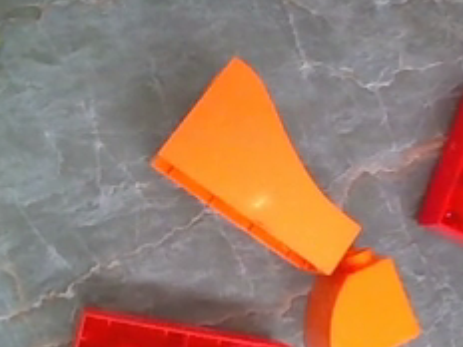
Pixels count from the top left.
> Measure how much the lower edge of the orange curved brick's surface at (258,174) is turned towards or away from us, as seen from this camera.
3° towards us.
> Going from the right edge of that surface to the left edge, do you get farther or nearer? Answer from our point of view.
Nearer.
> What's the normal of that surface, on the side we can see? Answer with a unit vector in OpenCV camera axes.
[0.17, -0.06, -0.98]
